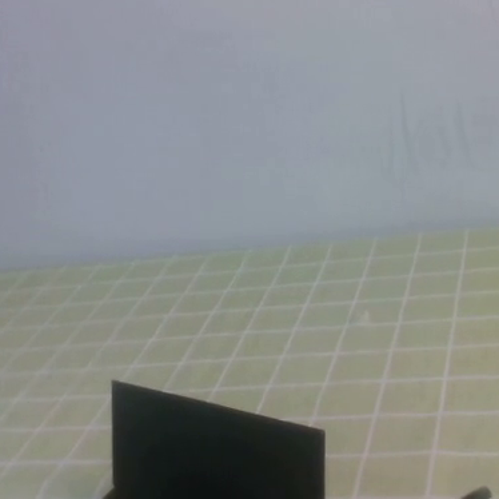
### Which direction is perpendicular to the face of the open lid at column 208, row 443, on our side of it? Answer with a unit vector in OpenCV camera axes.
x=-0.61, y=0.07, z=-0.79

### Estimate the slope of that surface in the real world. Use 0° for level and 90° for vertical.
64 degrees

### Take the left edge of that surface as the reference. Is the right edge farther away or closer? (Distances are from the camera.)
Closer

